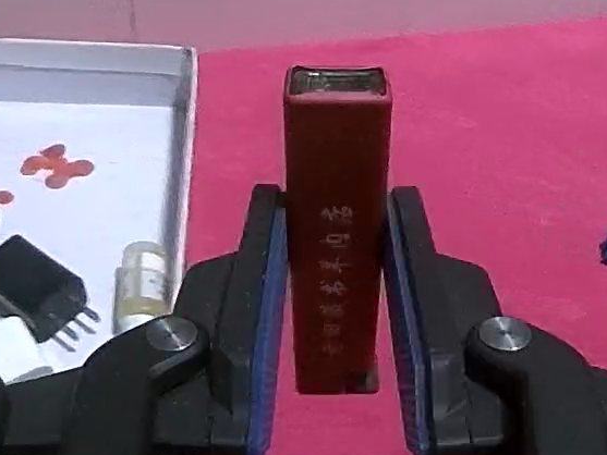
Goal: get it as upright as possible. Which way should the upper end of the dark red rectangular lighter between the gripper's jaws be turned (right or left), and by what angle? turn it right by 4 degrees
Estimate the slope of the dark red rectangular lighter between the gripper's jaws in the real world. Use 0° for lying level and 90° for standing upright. 81 degrees
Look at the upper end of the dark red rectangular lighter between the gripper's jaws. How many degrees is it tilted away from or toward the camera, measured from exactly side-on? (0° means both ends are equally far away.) toward by 41 degrees
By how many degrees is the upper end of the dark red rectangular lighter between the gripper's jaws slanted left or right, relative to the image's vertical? right by 1 degree
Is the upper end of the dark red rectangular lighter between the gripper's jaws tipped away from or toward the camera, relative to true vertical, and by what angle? away by 8 degrees
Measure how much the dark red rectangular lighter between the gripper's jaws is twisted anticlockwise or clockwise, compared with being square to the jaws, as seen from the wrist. 0 degrees
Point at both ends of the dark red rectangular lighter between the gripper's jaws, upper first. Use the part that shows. (336, 66) and (333, 395)
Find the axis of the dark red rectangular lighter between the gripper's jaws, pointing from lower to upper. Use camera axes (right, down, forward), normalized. [-0.02, -0.79, -0.61]
